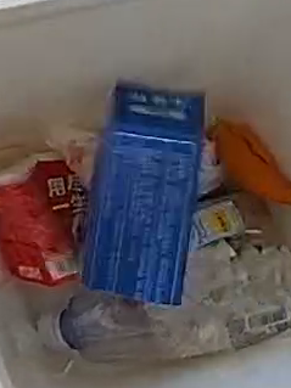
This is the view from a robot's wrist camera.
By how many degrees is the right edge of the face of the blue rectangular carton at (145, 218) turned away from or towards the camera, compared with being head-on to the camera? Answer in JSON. {"direction": "towards", "degrees": 7}
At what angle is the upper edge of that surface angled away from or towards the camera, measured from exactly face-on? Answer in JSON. {"direction": "towards", "degrees": 7}
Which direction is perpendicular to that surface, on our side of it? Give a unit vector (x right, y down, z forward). [-0.12, 0.08, -0.99]
